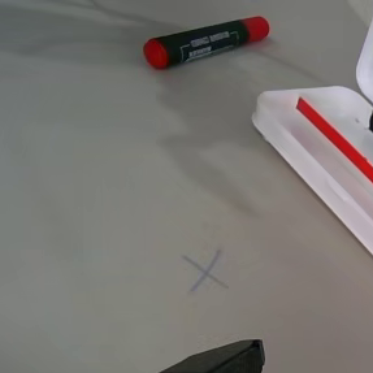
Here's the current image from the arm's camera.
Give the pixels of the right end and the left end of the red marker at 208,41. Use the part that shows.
268,24 and 146,59
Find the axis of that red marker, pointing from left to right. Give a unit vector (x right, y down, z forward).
[0.70, -0.42, 0.58]
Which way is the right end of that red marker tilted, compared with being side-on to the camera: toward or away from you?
Away from me.
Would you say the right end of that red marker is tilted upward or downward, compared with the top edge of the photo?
Upward.
